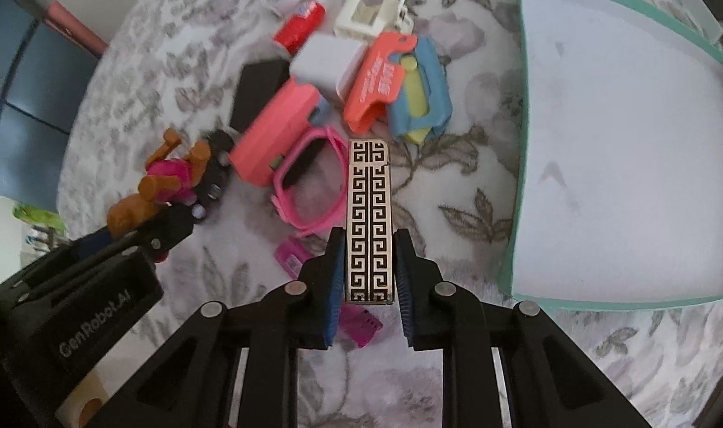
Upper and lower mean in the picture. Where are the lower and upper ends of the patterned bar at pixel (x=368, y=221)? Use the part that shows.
(x=367, y=304) and (x=369, y=138)

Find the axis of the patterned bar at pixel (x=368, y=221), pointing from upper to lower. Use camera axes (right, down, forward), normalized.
[-0.03, 0.92, -0.40]

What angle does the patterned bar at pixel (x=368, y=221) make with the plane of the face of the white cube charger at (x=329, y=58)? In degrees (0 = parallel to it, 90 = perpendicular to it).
18 degrees

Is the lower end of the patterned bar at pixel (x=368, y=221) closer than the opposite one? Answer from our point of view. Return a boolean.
true

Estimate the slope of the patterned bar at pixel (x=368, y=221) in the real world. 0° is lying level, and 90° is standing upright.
17 degrees

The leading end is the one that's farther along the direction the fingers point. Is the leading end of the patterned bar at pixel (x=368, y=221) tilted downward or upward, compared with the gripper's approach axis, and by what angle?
41 degrees up

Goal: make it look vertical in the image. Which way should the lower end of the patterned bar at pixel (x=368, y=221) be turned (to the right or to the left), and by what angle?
turn it 1 degree right

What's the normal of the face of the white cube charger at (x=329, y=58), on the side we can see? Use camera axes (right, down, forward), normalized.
[-0.26, -0.09, -0.96]

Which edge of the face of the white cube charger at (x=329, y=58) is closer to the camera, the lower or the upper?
lower

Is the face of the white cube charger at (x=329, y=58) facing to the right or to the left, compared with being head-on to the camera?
left

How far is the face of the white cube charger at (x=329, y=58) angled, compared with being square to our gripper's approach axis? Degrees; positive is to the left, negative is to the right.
16

